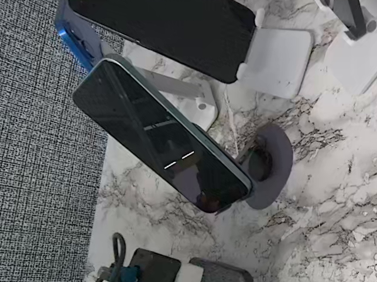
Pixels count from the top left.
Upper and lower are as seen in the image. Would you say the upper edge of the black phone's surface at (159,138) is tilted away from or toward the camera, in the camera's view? toward
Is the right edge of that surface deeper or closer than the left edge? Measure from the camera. closer
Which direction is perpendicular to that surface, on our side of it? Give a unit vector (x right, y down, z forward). x=-0.42, y=0.62, z=-0.67
